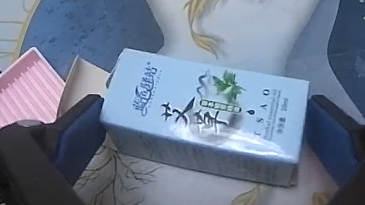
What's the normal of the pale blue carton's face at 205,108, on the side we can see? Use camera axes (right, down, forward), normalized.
(-0.12, -0.39, -0.91)
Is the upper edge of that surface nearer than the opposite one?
No
